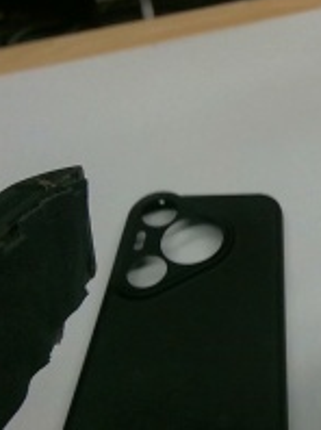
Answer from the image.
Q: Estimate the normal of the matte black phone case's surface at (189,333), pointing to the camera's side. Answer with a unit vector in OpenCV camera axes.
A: [-0.20, -0.67, -0.72]
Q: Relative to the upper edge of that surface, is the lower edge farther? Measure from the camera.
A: No
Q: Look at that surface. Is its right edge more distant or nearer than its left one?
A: Nearer
